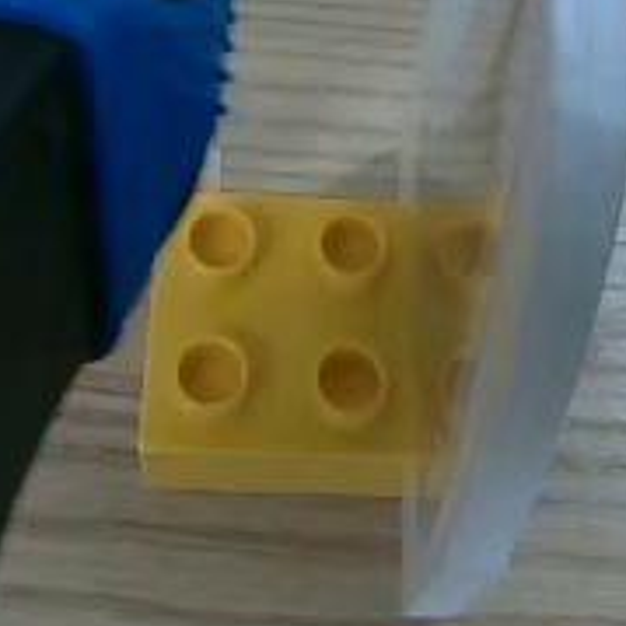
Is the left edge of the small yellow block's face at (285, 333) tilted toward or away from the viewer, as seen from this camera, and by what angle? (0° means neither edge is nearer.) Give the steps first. Normal (right, down, forward): x=0.08, y=-0.24, z=-0.97
Result: Toward by 4 degrees.
